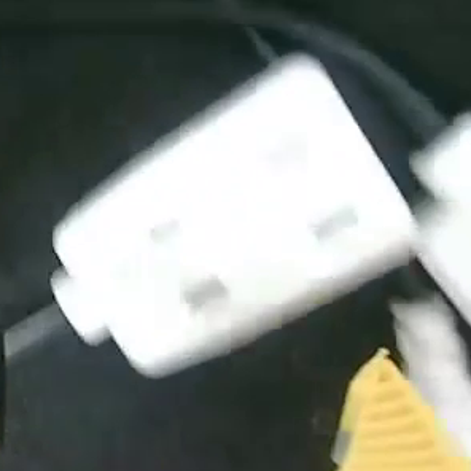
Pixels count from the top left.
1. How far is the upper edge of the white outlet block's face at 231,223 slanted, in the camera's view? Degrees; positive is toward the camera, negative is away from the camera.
11
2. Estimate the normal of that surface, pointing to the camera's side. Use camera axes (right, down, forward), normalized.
(0.04, 0.20, -0.98)
